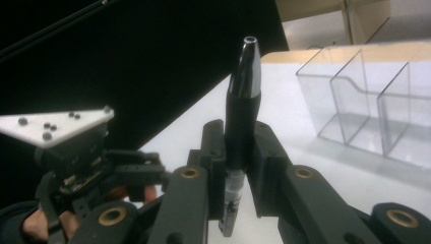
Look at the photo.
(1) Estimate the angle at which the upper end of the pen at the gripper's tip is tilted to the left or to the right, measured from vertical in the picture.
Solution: To the right by 6 degrees.
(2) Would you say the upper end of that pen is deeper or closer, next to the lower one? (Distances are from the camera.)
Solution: Closer.
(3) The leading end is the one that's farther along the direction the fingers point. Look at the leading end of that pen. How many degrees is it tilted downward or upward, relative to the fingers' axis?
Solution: Downward by 73 degrees.
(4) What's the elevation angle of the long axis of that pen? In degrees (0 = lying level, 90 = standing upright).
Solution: 62 degrees.
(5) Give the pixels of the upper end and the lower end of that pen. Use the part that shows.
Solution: (250, 36) and (228, 236)
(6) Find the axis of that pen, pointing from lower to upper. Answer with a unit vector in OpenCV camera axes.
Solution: [0.03, -0.82, -0.58]
